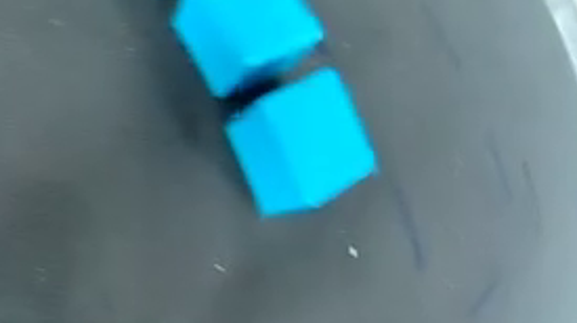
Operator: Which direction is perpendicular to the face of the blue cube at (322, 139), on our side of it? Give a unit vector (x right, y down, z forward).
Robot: x=0.47, y=-0.13, z=-0.87
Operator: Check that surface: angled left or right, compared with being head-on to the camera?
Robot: Right.
